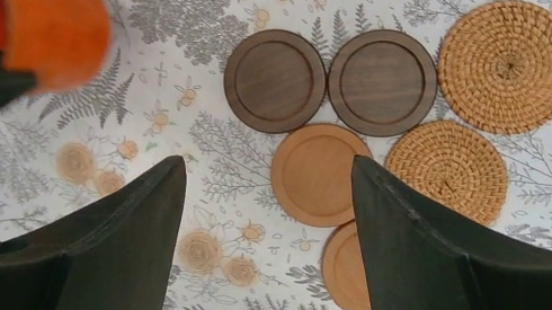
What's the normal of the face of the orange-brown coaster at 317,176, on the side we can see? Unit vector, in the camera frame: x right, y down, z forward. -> (-0.15, 0.15, -0.98)
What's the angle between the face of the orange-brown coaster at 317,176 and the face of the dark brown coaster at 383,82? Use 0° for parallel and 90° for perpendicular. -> 0 degrees.
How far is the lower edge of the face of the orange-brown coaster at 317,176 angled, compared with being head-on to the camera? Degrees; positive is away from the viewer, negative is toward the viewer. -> 11
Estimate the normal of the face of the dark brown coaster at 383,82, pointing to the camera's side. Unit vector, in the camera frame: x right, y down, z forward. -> (-0.16, 0.15, -0.98)
